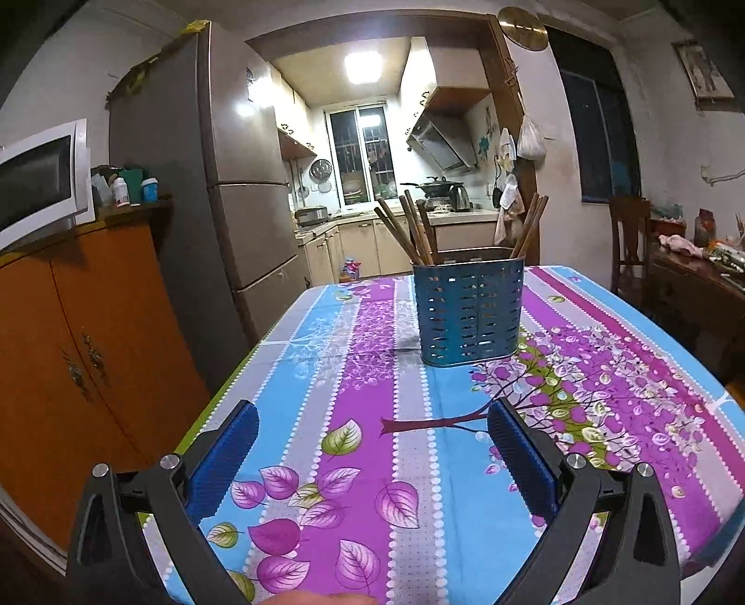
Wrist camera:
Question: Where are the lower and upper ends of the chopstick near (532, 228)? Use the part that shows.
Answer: (518, 261) and (545, 195)

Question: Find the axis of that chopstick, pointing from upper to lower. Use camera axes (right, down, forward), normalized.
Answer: x=-0.31, y=0.88, z=0.37

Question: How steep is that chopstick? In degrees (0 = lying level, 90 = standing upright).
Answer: 63°

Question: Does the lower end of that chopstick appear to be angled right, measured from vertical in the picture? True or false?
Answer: False

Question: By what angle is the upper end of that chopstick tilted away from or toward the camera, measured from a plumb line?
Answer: Away from the camera by 14°

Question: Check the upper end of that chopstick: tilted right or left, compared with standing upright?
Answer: Right

